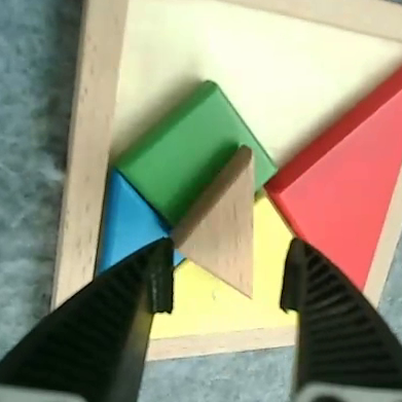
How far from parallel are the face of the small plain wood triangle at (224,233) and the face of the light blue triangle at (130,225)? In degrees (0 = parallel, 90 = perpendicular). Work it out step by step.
Normal (right, down, forward): x=0.47, y=0.35, z=-0.81
Other normal: x=0.39, y=0.38, z=-0.84
Result: 5°
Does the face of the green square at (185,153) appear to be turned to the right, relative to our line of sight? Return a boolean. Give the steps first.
Normal (right, down, forward): x=0.38, y=0.36, z=-0.85
Result: True
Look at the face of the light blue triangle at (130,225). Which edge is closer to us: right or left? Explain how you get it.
Normal (right, down, forward): x=0.39, y=0.38, z=-0.84
Result: The left edge
